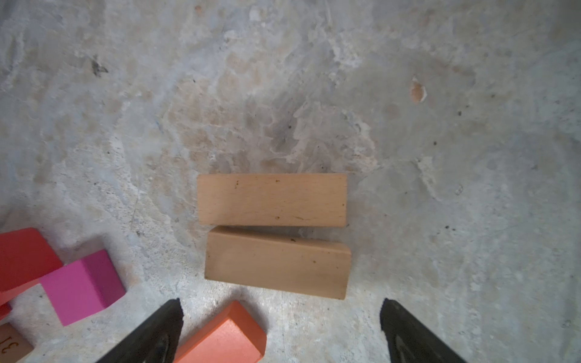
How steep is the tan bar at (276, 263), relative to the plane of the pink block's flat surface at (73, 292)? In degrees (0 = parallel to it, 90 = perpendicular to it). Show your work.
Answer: Ends: right (350, 275); left (204, 250)
Axis, left to right (right, down, forward): x=0.99, y=0.15, z=0.00
Other normal: x=-0.01, y=0.05, z=-1.00
Result: 0°.
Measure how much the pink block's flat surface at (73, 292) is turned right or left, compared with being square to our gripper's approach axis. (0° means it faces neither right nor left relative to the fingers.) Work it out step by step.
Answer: Normal (right, down, forward): x=-0.01, y=0.05, z=-1.00
Fingers: x=-0.05, y=-0.40, z=0.92
Result: 4° left.
